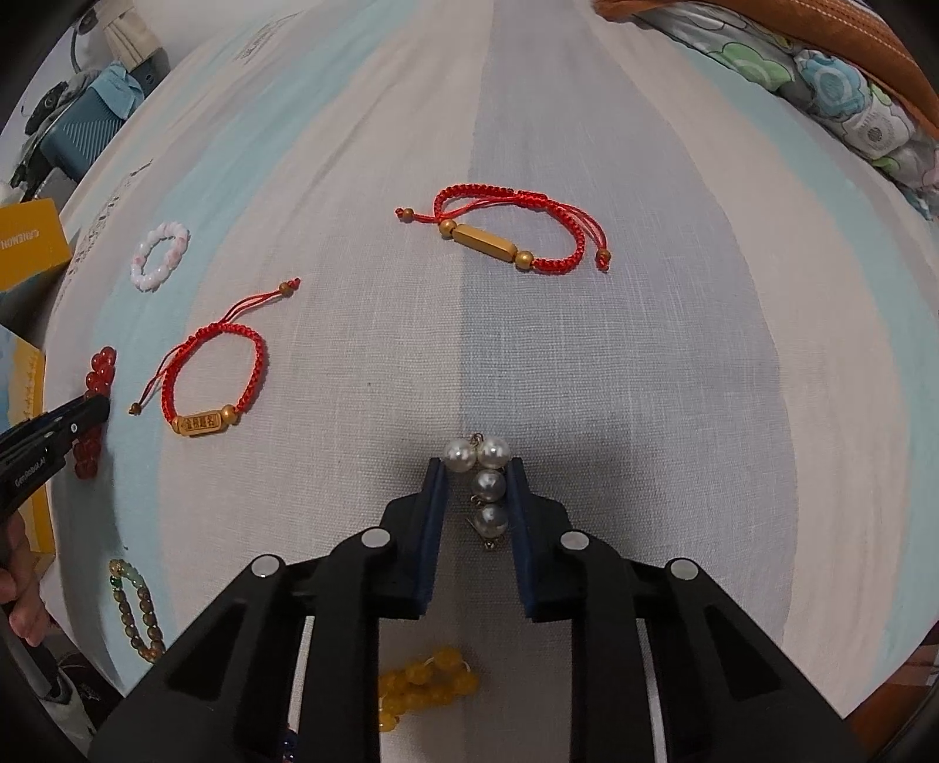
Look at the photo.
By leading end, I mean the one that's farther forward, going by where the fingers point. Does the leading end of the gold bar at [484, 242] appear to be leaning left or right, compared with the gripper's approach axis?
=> left
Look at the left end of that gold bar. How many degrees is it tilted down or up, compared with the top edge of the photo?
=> 21° up
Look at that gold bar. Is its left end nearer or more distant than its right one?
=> more distant
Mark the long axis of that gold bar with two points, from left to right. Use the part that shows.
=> [452, 230] and [515, 254]
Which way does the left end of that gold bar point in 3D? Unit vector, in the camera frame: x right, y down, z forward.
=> [-0.83, -0.47, 0.28]
